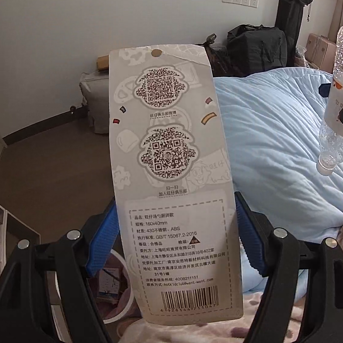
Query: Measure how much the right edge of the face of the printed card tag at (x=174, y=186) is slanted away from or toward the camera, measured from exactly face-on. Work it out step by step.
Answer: Normal (right, down, forward): [-0.11, -0.11, -0.99]
Result: toward by 6 deg
